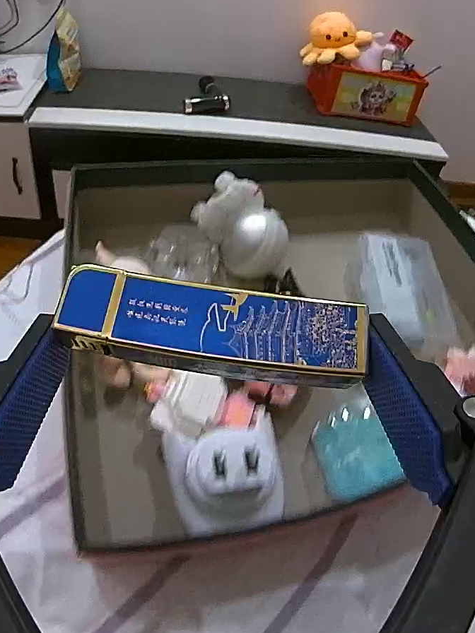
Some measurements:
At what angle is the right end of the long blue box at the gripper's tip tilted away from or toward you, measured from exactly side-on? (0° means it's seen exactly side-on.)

away by 2°

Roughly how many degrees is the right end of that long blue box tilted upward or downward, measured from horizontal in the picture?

down by 8°

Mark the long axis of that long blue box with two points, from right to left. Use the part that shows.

x=370, y=347 and x=57, y=302

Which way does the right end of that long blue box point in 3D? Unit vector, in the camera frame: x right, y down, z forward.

[0.99, 0.14, 0.07]

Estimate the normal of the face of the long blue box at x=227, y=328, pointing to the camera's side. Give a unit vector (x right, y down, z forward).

[0.13, -0.41, -0.90]

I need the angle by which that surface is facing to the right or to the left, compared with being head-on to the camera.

right by 7°

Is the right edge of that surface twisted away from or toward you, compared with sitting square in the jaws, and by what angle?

away by 4°

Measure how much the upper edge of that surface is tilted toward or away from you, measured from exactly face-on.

away by 23°

